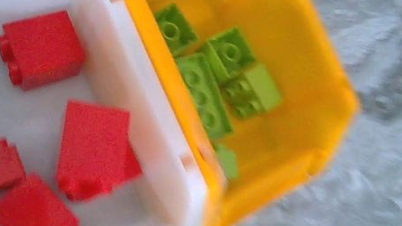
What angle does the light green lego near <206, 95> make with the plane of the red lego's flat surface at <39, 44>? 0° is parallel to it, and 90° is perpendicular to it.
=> 2°
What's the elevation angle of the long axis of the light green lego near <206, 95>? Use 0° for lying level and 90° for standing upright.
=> 1°
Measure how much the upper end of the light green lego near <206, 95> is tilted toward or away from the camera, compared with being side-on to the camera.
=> away from the camera by 6°
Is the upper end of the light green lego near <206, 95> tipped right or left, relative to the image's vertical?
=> left
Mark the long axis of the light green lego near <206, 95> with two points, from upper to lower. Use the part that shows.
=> <189, 53> and <223, 136>
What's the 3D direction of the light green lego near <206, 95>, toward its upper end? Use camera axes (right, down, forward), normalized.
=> x=-0.38, y=-0.92, z=0.07
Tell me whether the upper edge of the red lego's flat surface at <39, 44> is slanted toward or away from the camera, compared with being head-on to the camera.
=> away from the camera
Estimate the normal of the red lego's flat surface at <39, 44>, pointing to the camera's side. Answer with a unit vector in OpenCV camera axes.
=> x=0.49, y=-0.22, z=-0.85
